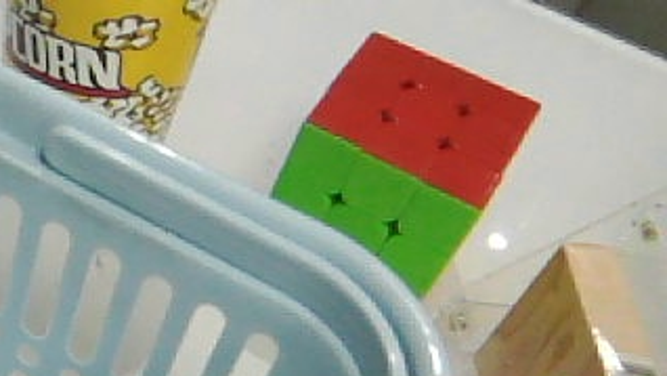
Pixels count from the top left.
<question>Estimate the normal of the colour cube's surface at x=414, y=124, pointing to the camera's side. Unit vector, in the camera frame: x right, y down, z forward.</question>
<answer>(0.33, -0.70, -0.63)</answer>
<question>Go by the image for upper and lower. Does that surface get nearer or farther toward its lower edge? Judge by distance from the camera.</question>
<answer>nearer</answer>
